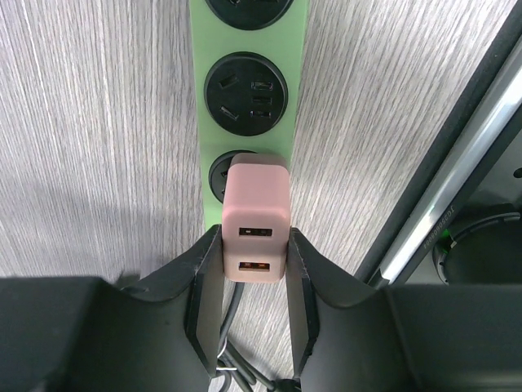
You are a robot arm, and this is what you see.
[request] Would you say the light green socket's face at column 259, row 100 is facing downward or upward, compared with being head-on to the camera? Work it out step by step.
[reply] Normal (right, down, forward): (-0.11, 0.52, -0.84)
Result: downward
